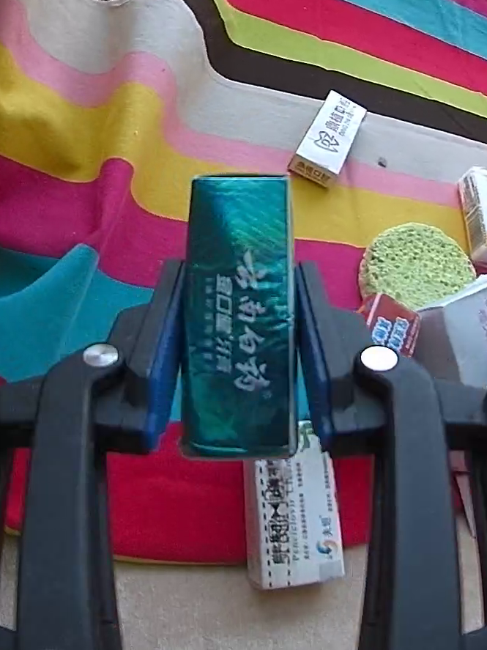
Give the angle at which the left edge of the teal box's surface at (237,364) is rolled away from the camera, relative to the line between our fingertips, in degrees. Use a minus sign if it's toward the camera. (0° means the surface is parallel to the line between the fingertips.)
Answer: 2
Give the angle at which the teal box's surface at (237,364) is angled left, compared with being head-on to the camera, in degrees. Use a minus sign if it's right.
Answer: 2
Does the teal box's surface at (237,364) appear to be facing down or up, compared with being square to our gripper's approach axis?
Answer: Up
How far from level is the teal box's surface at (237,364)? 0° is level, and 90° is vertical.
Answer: 27°
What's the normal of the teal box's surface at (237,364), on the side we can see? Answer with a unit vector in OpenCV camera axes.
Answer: x=-0.02, y=0.00, z=-1.00
